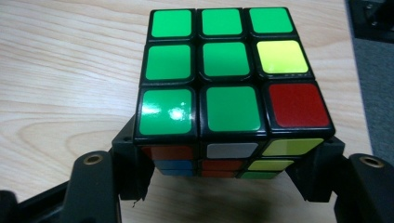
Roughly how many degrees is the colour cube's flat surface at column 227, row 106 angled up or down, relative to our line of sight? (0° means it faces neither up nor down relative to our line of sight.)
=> 25 deg up
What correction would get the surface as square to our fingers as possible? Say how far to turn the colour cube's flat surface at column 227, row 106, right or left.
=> turn it 3 deg right
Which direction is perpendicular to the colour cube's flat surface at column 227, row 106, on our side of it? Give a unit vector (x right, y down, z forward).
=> (-0.03, -0.40, -0.92)
